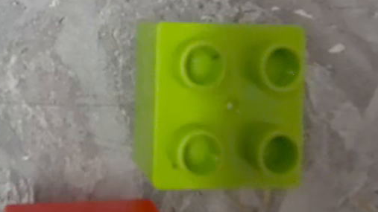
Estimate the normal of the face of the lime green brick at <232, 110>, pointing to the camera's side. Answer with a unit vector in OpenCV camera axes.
(0.30, 0.17, -0.94)
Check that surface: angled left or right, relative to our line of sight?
right
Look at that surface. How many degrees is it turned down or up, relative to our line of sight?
down by 11 deg
